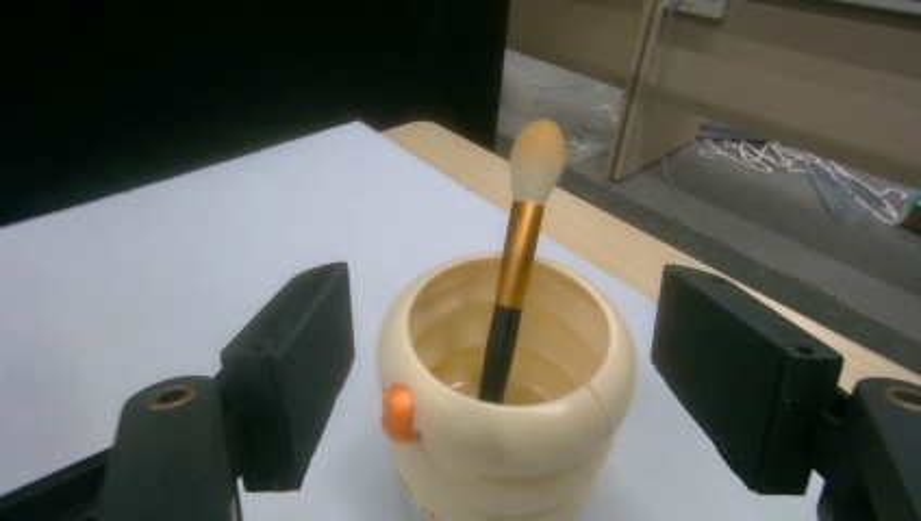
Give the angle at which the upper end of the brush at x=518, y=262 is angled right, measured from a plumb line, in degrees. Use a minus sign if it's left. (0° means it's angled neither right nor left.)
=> 4
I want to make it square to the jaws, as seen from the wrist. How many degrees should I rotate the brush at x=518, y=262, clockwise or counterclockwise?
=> Turn it counterclockwise by 11 degrees.
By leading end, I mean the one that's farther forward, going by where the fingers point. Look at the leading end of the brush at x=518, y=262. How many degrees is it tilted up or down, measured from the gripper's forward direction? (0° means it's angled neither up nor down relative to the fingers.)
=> Up by 75 degrees.
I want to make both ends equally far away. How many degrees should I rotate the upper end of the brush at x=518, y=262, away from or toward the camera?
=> Turn it away from the camera by 2 degrees.
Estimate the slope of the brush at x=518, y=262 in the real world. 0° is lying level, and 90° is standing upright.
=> 52 degrees.
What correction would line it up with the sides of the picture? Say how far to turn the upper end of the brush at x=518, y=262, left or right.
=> Turn it left by 12 degrees.
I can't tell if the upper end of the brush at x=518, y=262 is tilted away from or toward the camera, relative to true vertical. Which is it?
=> Away from the camera.
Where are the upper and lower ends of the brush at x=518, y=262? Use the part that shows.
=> x=547, y=120 and x=489, y=402
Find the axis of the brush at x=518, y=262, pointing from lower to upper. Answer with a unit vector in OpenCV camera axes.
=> [0.19, -0.98, -0.05]
